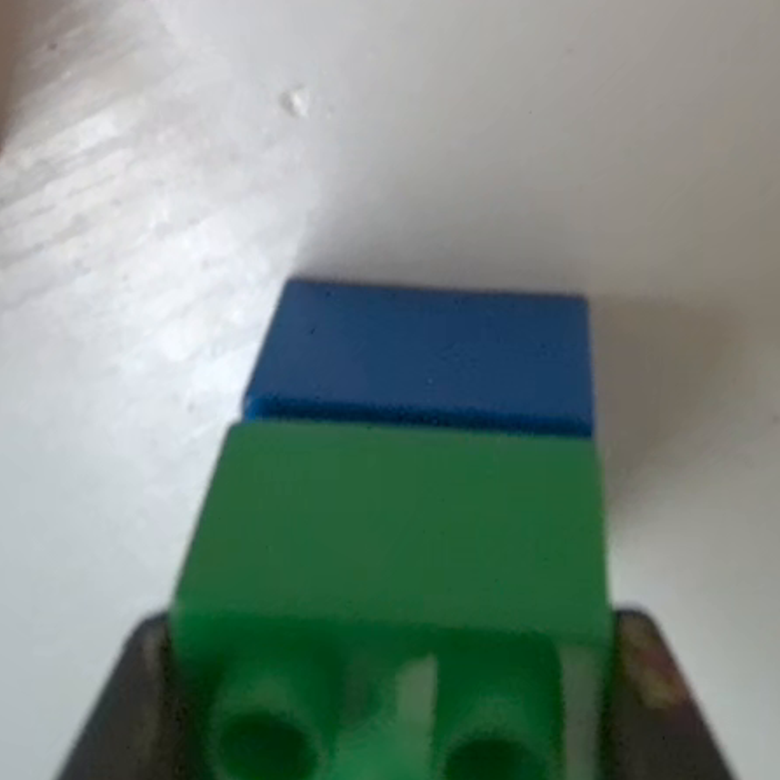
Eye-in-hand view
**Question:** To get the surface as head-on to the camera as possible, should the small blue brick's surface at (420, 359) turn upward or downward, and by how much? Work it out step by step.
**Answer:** Normal (right, down, forward): (0.03, -0.81, -0.58)
Result: turn it down by 56°

